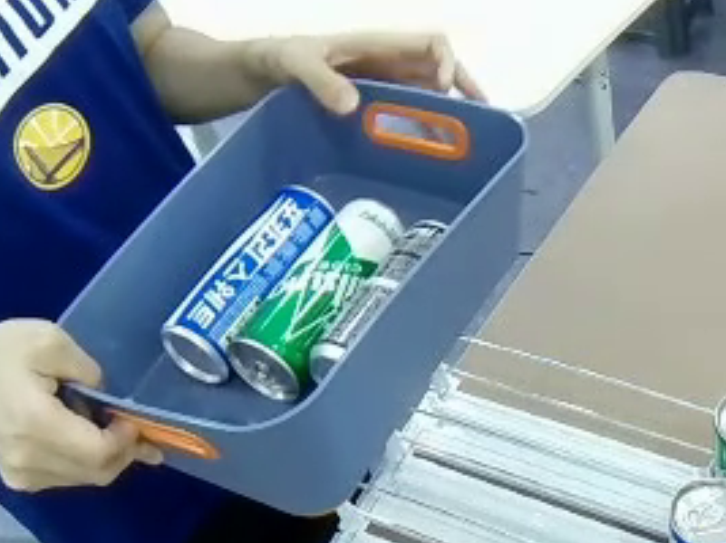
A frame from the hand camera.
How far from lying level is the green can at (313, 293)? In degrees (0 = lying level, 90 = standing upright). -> 5 degrees
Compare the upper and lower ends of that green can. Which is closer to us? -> The lower end
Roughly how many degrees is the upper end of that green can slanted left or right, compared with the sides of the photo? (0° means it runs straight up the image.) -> Right by 38 degrees
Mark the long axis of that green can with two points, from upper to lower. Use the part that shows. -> (383, 205) and (246, 383)
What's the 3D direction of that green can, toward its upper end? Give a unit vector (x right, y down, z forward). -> x=0.55, y=-0.72, z=0.42
